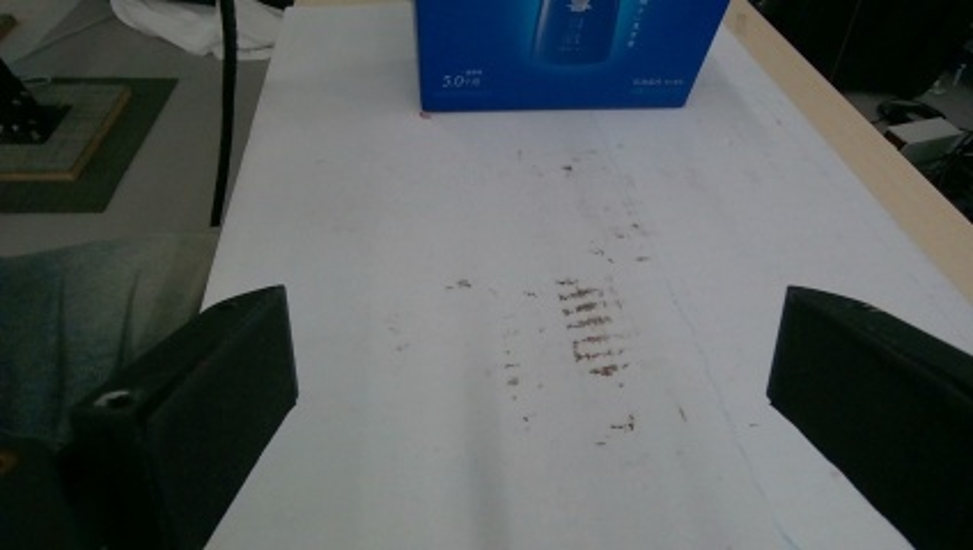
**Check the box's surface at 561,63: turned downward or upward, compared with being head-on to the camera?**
down

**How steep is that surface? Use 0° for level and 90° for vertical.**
90 degrees

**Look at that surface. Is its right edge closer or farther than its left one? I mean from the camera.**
farther

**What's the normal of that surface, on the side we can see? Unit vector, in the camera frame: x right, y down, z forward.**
x=0.11, y=0.78, z=-0.61

